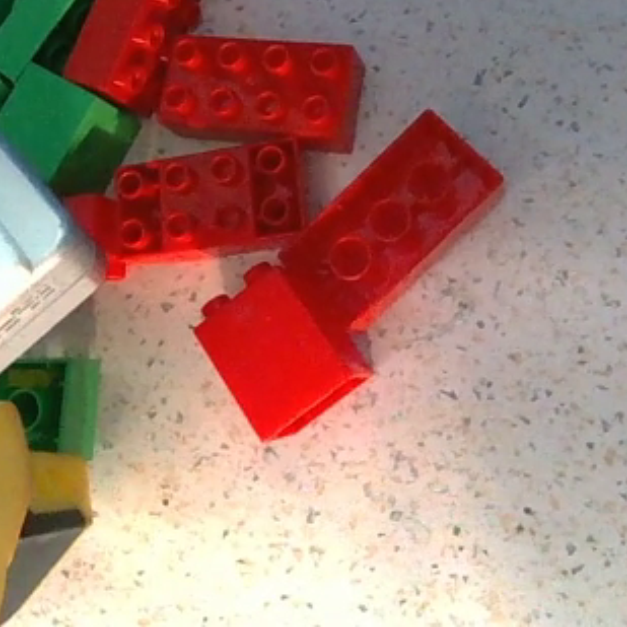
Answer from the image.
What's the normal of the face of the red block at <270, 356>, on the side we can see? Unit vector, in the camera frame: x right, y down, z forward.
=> x=-0.26, y=-0.05, z=-0.96
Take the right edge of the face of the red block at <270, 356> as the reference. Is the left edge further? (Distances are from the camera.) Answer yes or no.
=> Yes.
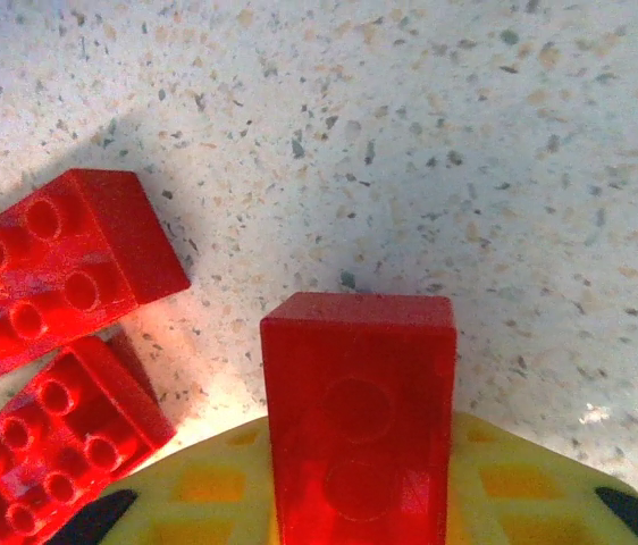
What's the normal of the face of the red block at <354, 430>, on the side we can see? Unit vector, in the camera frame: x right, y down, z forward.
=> x=-0.18, y=0.20, z=-0.96
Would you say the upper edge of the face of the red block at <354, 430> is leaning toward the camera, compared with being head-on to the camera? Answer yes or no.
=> Yes.
